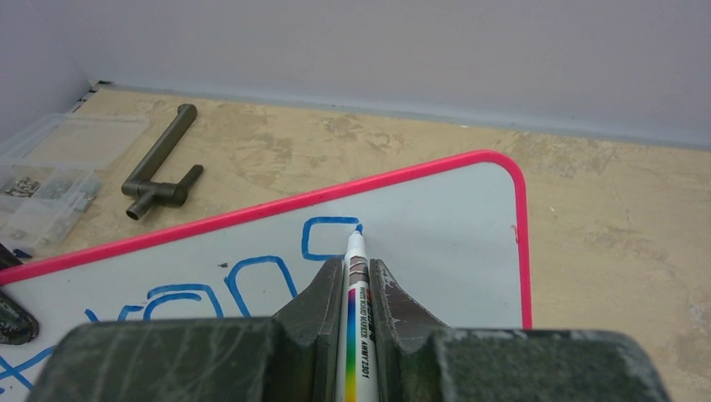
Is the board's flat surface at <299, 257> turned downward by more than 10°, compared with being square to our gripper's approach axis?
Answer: no
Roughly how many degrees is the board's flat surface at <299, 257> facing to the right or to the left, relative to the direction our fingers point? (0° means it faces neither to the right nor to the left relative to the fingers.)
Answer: 10° right
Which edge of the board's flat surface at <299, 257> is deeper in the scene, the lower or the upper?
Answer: lower
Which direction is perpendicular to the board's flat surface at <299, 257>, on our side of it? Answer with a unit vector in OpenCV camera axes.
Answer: [0.14, 0.25, -0.96]
